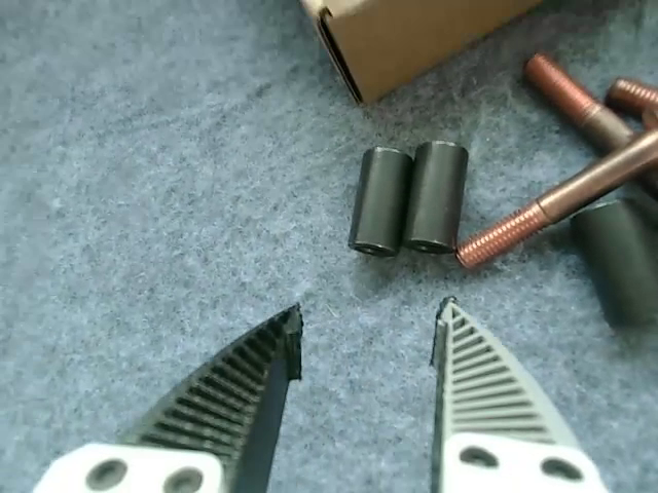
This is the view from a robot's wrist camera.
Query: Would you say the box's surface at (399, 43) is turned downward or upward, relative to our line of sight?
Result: Down
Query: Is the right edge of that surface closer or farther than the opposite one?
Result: Farther
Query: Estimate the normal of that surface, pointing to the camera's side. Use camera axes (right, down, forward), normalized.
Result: x=0.39, y=0.88, z=-0.29
